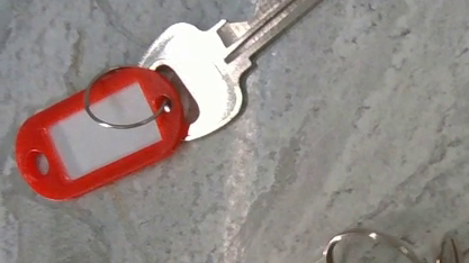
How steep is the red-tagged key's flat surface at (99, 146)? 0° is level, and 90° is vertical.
5°.
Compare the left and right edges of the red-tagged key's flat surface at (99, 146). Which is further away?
Left.
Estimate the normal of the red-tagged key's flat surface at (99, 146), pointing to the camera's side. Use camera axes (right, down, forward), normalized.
(-0.47, 0.03, -0.88)
